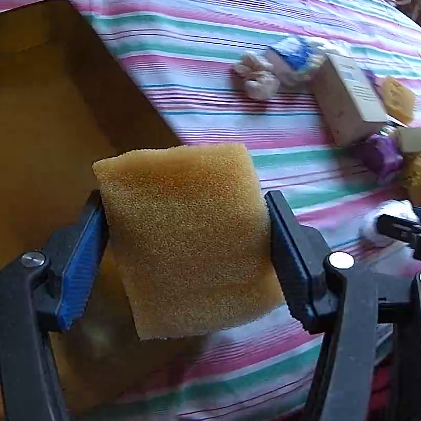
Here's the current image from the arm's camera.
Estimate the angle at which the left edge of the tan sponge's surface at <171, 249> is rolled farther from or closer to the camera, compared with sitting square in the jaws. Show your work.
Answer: Normal (right, down, forward): (-0.01, 0.07, -1.00)
Line between the fingertips: (1.00, -0.01, 0.09)
Result: 6 degrees farther.
